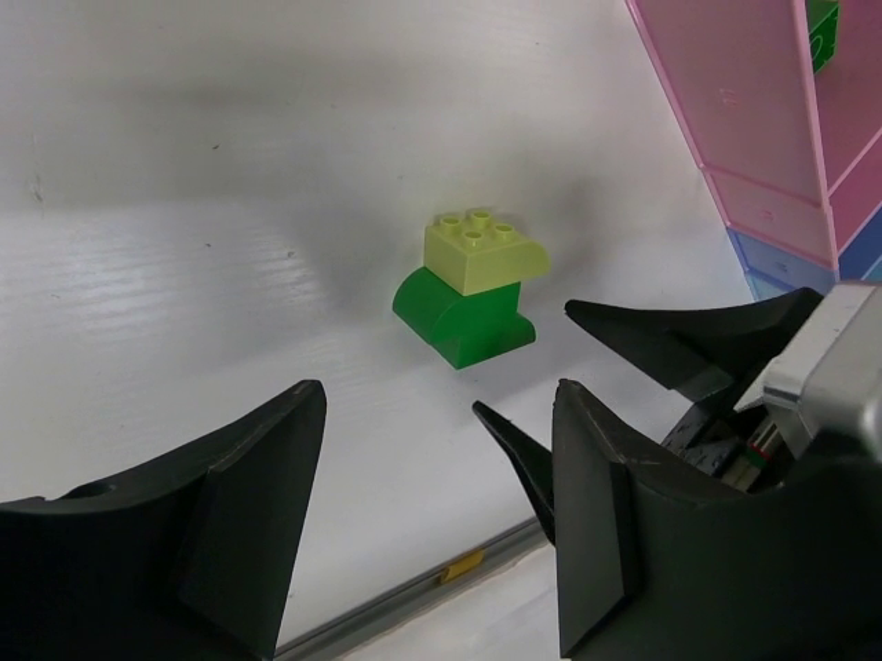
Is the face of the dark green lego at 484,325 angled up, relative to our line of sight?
nope
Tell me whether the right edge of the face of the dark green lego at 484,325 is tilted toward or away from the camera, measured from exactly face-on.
away
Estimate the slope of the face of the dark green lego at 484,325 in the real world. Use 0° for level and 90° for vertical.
1°
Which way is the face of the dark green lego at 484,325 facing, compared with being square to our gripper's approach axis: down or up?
up
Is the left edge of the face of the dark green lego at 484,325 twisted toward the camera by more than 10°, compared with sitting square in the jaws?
yep
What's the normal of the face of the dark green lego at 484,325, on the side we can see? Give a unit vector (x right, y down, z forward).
(0.54, 0.50, -0.68)
